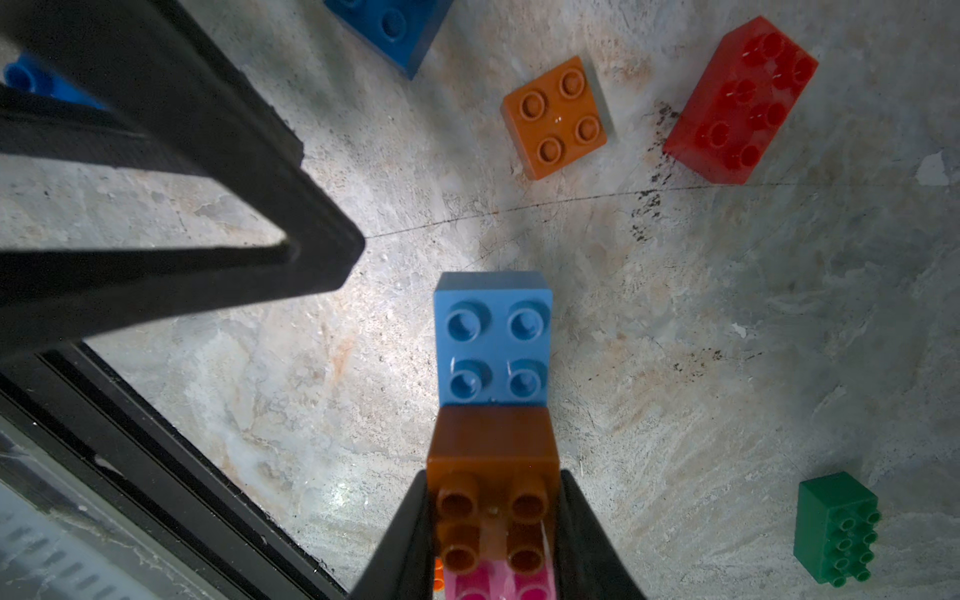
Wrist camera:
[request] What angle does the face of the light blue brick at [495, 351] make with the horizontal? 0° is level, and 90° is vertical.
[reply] 9 degrees
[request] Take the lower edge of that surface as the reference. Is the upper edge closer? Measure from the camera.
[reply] yep
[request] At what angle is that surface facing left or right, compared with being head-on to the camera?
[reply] 0 degrees
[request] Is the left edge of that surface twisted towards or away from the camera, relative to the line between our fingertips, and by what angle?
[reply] away from the camera by 1 degree
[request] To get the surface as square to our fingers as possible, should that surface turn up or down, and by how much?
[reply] turn it down by 14 degrees
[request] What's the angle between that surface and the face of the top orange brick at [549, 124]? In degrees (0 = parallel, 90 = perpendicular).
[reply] 7 degrees
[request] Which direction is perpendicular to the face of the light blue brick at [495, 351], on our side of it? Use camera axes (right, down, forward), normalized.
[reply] (-0.05, 0.23, -0.97)
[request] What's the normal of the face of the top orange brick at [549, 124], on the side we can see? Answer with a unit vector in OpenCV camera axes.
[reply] (0.04, 0.30, -0.95)
